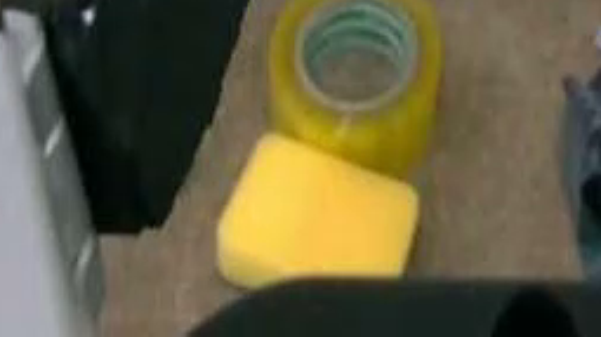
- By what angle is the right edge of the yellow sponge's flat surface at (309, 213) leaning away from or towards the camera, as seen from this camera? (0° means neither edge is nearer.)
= 2° towards
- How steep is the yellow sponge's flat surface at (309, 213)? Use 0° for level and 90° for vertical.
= 85°
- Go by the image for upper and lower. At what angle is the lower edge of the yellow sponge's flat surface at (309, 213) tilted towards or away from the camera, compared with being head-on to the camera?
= 32° towards
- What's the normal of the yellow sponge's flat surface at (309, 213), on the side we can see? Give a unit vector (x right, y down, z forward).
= x=-0.03, y=-0.56, z=-0.83
